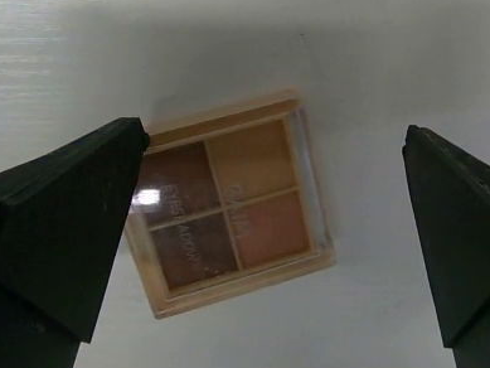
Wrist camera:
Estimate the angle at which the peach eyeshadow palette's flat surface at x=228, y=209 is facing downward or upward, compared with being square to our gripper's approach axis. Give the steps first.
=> Normal (right, down, forward): x=0.07, y=0.45, z=-0.89
Fingers: x=0.06, y=-0.89, z=0.46
Result: Upward by 35 deg
